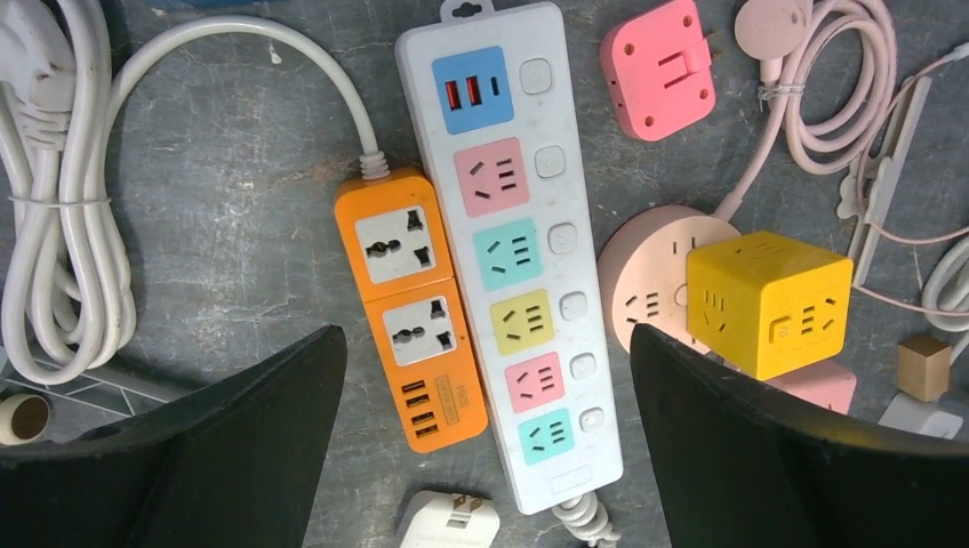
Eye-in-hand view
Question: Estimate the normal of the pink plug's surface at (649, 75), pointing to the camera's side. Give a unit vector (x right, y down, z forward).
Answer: [0.25, 0.34, -0.91]

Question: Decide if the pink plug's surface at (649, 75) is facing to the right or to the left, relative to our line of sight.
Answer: Right.

